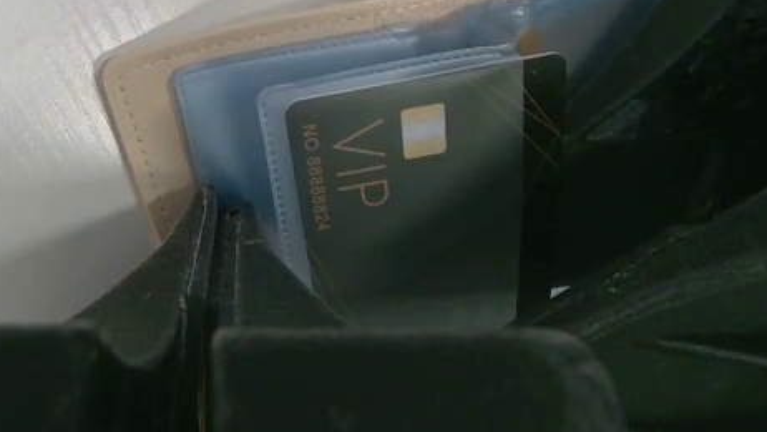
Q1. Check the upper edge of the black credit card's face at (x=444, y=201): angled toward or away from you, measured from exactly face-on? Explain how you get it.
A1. Normal (right, down, forward): [0.28, 0.50, -0.82]
Result: Toward

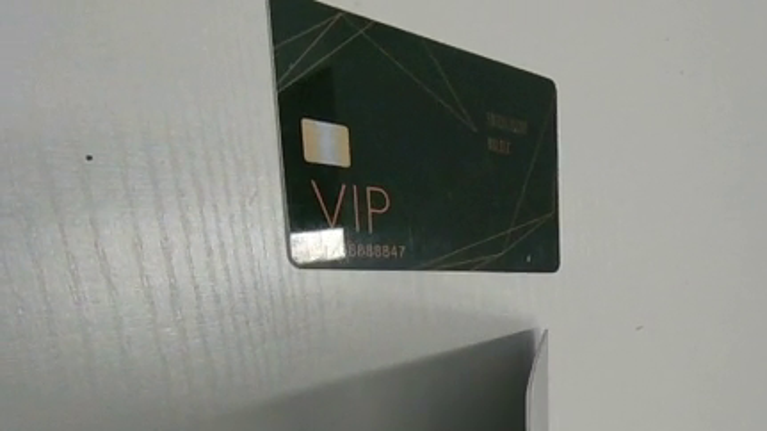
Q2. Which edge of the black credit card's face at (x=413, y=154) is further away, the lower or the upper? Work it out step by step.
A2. Normal (right, down, forward): [0.58, -0.11, -0.81]
Result: Upper

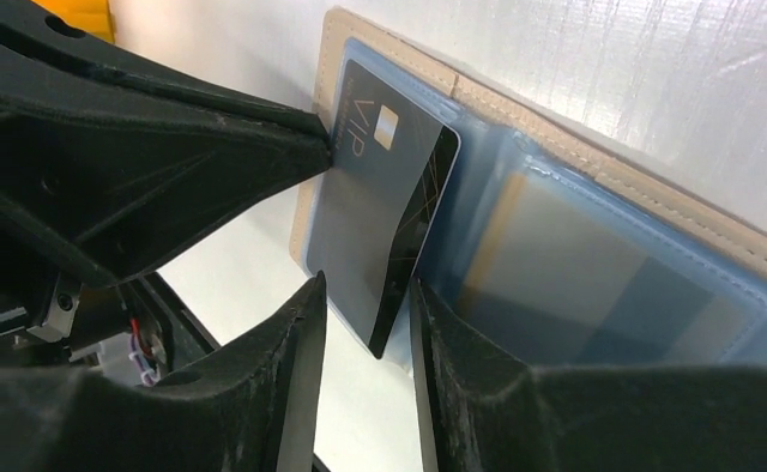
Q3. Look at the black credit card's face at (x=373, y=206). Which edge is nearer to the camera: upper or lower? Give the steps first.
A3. Normal (right, down, forward): [-0.79, 0.19, -0.58]
Result: Upper

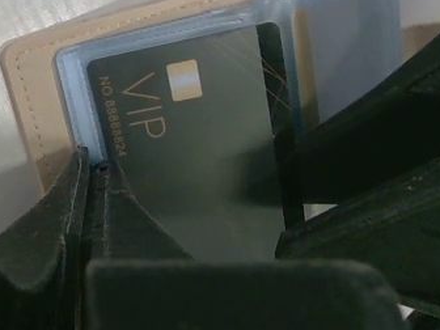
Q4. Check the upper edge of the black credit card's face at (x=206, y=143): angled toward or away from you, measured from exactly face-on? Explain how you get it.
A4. Normal (right, down, forward): [0.28, 0.33, -0.90]
Result: Toward

